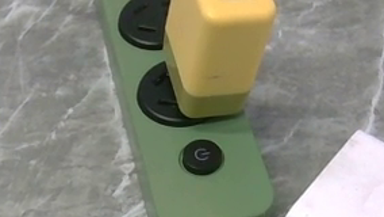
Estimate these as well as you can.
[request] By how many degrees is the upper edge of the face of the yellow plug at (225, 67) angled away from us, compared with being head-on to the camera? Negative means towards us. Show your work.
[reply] Normal (right, down, forward): x=0.18, y=0.72, z=-0.68
Result: -43
